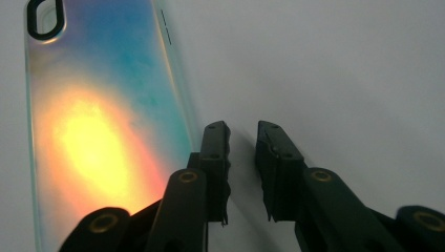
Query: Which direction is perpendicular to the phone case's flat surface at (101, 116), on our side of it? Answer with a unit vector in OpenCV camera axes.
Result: x=-0.02, y=-0.25, z=-0.97
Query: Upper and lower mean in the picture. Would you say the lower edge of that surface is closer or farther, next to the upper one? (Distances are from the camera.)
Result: Closer
